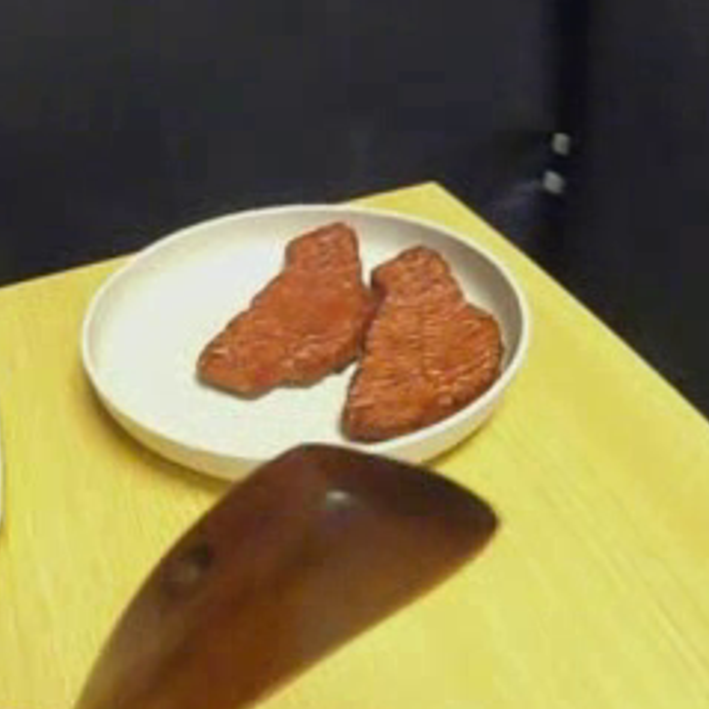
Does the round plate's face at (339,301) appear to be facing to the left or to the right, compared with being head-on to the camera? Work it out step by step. Normal (right, down, forward): [-0.10, -0.73, -0.67]
Result: left
